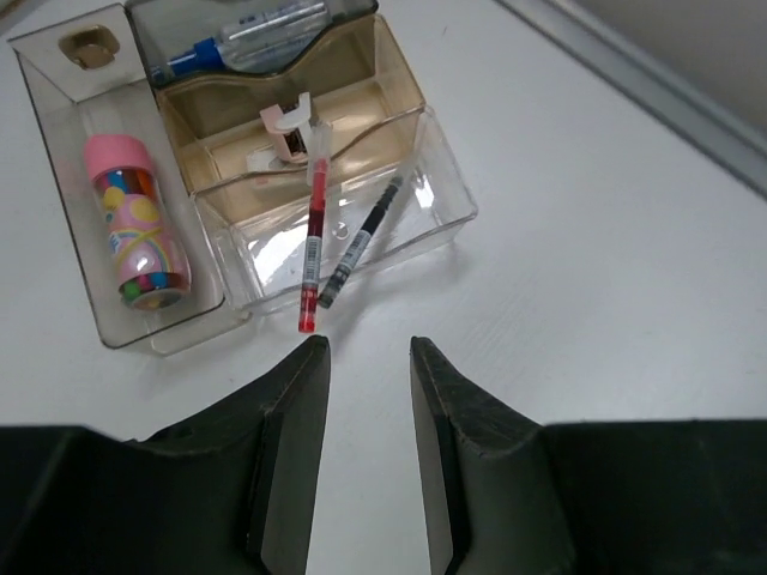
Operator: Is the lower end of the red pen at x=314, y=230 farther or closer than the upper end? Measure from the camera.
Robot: Closer
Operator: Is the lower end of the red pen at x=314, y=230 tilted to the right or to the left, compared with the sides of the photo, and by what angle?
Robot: 4° left
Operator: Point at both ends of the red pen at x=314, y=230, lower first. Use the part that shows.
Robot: x=307, y=332 and x=322, y=122
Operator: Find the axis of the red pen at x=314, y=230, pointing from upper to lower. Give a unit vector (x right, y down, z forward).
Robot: [-0.01, 0.94, -0.35]
